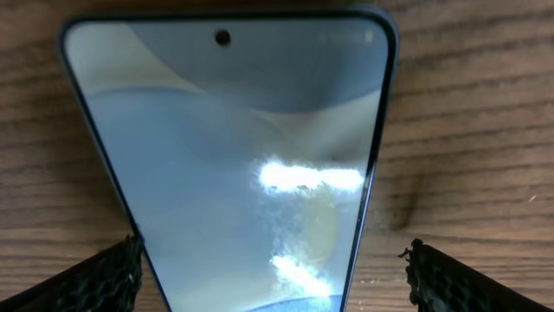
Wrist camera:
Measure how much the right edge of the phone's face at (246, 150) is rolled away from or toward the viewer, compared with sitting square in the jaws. Toward the viewer by 1°
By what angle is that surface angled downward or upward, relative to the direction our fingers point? Downward by 7°
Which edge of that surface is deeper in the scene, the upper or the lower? The lower edge
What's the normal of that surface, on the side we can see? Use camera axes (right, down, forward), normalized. [-0.02, 0.55, -0.83]
